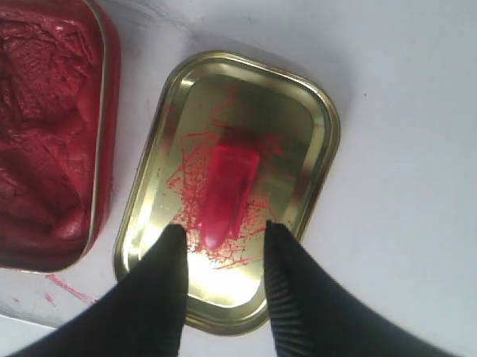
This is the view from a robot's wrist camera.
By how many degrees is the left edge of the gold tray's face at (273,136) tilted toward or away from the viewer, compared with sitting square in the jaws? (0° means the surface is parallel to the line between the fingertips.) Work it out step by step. Normal (right, down, forward): (-0.03, 0.23, -0.97)
Line between the fingertips: (1.00, 0.00, 0.05)
Result: away from the viewer by 4°
